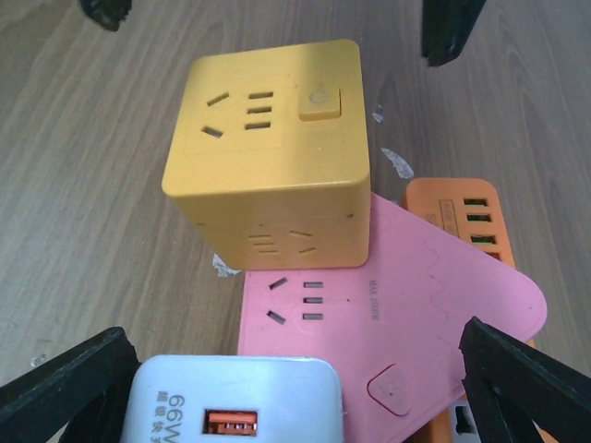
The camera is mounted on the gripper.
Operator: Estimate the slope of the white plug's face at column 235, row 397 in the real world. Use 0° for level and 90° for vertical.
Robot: 23 degrees
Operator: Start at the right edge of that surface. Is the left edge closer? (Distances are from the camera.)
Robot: no
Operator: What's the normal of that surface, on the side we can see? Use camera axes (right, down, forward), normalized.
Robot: (-0.11, -0.47, -0.88)
